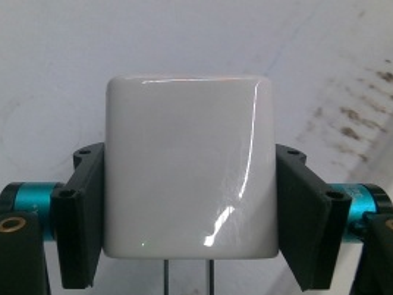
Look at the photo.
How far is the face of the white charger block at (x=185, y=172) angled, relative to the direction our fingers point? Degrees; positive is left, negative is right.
2

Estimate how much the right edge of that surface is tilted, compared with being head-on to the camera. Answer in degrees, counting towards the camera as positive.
-3

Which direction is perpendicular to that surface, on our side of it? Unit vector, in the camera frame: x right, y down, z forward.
(0.09, -0.13, -0.99)

